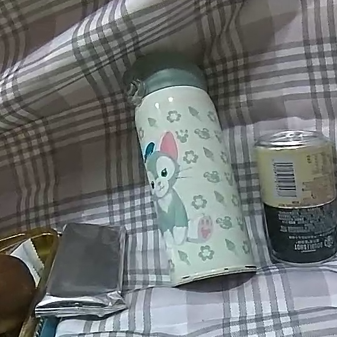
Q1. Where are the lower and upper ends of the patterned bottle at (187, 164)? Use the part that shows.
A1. (213, 278) and (156, 53)

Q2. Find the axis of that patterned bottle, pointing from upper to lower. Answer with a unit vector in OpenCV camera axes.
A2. (0.20, 0.91, -0.35)

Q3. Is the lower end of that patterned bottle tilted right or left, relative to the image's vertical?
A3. Right

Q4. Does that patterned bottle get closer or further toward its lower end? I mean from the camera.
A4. Closer

